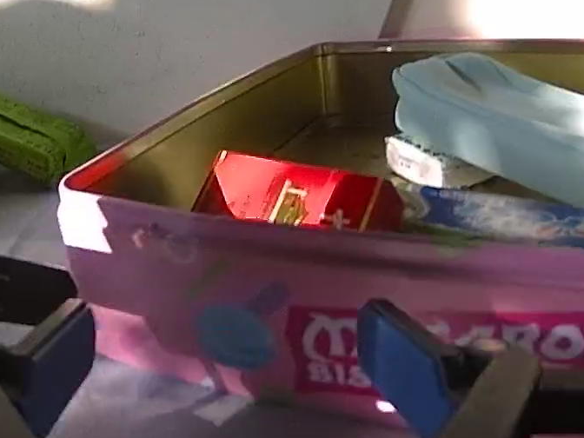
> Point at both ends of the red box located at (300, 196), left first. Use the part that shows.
(198, 179) and (402, 212)
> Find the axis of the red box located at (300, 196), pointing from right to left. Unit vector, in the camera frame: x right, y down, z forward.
(-0.85, -0.16, 0.50)
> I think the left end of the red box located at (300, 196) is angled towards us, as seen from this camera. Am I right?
nope
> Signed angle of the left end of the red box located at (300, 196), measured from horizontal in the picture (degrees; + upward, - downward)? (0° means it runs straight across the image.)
9
